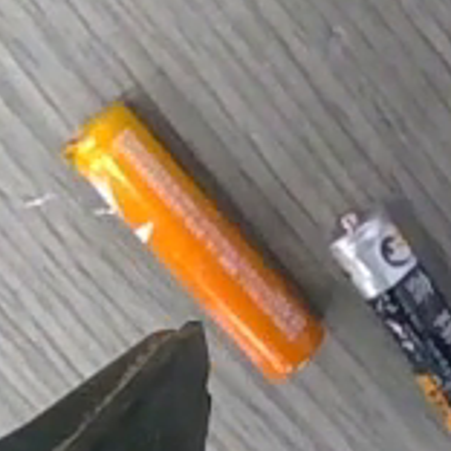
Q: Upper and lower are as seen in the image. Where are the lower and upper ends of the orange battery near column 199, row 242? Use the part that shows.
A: column 306, row 360 and column 90, row 121
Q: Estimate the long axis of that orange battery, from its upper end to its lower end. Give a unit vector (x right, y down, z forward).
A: [0.66, 0.74, 0.07]
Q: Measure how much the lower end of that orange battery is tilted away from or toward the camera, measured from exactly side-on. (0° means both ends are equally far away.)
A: 4° away
